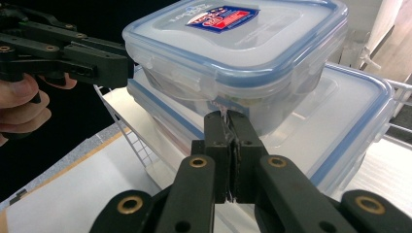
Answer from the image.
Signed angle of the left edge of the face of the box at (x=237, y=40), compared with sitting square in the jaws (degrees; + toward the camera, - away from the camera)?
-8
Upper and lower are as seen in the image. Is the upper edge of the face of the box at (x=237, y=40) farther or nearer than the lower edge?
Farther.
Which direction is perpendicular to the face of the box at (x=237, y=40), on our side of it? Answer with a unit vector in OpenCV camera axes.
x=-0.12, y=-0.69, z=-0.71
